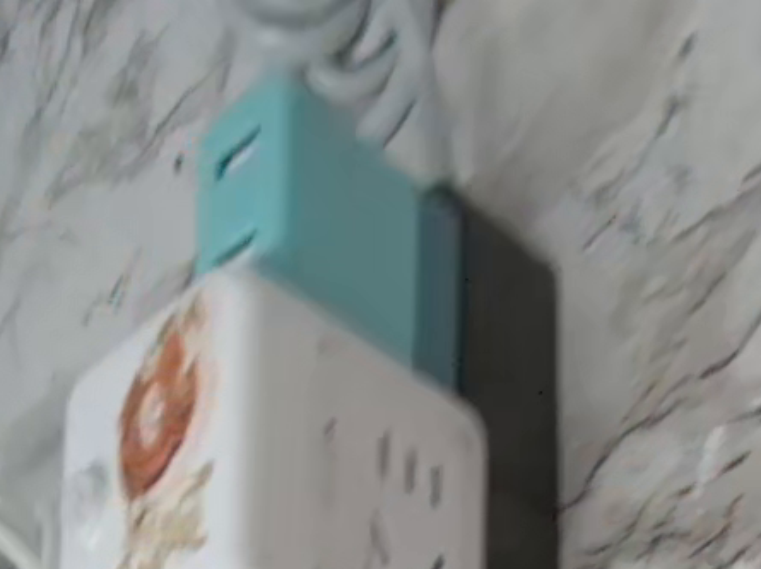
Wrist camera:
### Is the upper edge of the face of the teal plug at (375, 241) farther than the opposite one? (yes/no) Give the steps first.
Normal (right, down, forward): [0.70, -0.39, -0.59]
Result: yes

